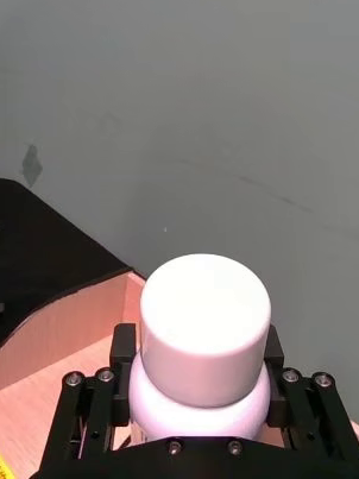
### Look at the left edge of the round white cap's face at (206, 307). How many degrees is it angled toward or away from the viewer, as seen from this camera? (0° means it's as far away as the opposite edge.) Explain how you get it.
Normal (right, down, forward): [0.00, -0.77, -0.64]
Result: toward the viewer by 3 degrees

